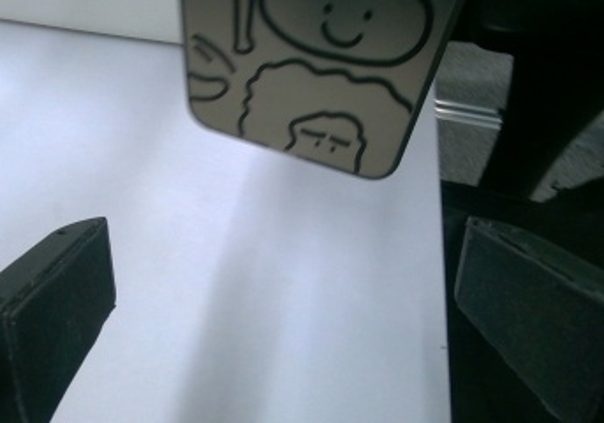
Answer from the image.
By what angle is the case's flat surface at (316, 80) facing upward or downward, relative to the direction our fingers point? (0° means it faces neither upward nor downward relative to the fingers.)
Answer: 26 degrees down
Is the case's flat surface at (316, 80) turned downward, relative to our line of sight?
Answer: Yes
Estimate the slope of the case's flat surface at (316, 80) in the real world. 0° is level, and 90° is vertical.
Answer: 79 degrees
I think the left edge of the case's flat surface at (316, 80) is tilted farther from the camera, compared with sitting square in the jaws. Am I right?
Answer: Yes
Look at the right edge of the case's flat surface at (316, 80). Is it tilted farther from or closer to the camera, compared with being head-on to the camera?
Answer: Closer
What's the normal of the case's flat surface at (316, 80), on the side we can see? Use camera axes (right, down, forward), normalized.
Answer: (-0.31, 0.63, -0.71)
